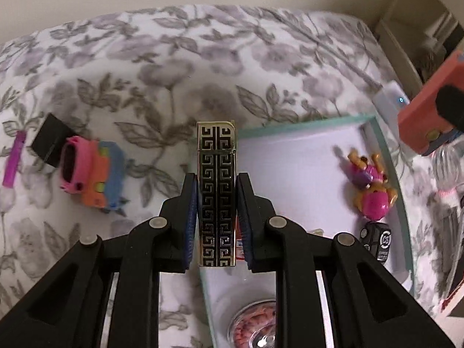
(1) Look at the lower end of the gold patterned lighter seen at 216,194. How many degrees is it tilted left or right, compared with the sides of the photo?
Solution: 0°
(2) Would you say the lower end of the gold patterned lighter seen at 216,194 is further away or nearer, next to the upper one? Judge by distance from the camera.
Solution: further away
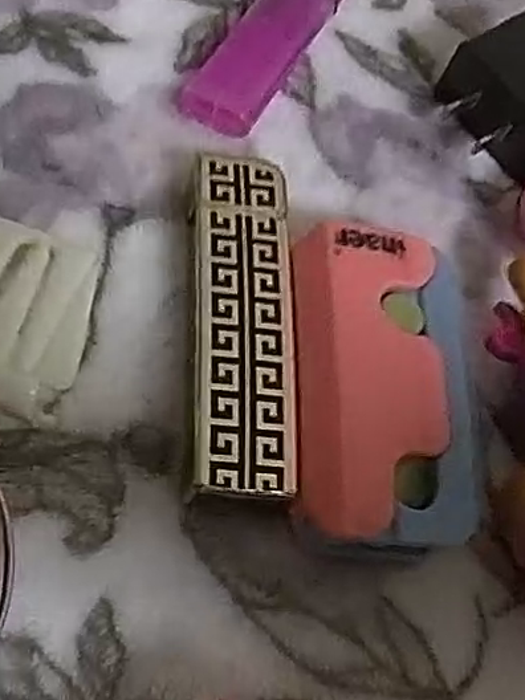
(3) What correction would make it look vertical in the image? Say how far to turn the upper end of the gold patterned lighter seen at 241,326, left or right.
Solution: turn it 2° right
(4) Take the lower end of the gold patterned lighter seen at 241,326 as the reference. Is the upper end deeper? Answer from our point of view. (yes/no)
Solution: yes
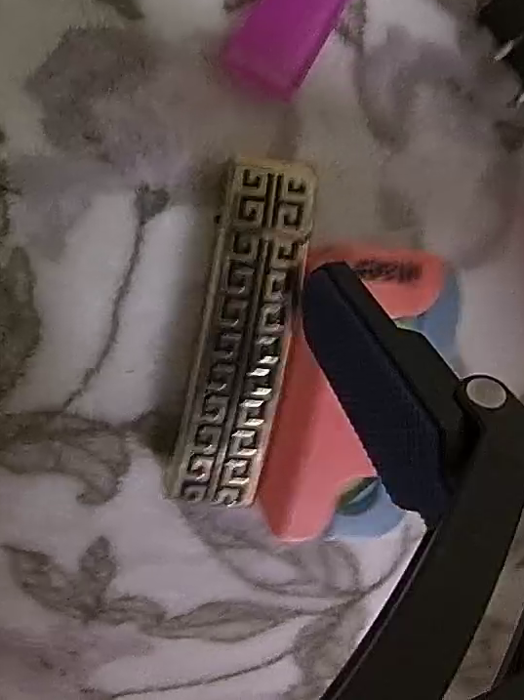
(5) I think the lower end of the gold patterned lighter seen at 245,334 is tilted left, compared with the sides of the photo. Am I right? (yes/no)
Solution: yes
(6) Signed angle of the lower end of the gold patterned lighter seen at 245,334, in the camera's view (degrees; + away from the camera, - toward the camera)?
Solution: 7
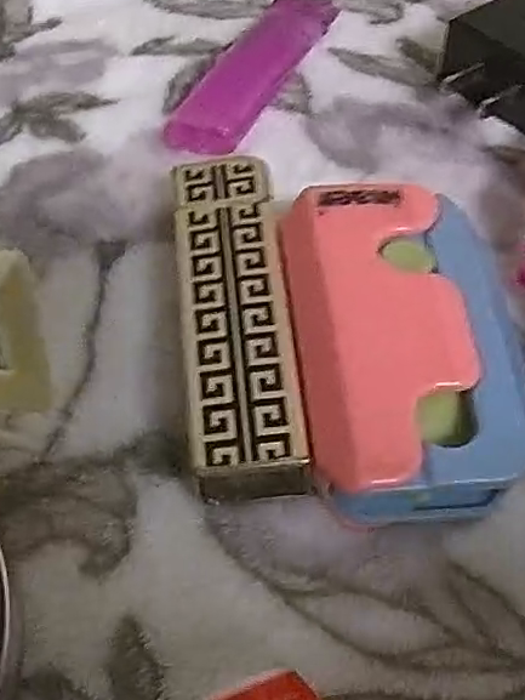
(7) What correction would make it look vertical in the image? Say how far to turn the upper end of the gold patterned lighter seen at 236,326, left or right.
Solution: turn it 6° right
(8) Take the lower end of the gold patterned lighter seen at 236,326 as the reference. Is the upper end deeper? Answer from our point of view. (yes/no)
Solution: yes
